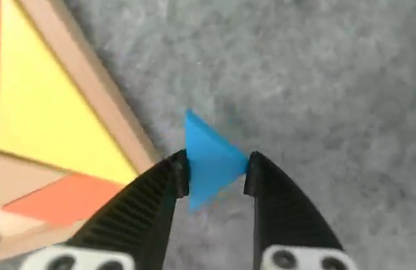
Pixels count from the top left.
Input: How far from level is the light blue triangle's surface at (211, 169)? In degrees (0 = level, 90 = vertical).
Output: 4°
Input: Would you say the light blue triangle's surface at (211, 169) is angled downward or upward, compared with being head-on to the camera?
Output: downward
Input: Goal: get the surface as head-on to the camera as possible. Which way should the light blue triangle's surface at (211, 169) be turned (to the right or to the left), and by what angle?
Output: turn it 4° to the right
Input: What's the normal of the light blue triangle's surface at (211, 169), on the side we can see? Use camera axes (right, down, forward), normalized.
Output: (-0.06, 0.46, -0.89)
